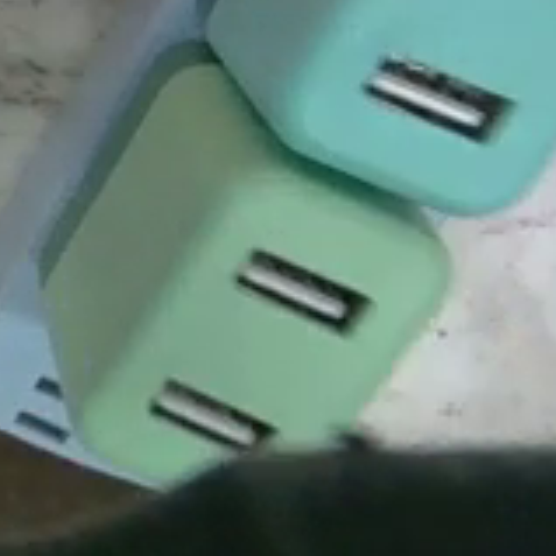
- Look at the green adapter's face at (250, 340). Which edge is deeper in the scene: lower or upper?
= The lower edge
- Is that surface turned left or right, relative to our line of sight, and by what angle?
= Right by 10 deg
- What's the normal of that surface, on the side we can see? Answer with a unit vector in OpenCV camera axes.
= (0.17, 0.41, -0.89)
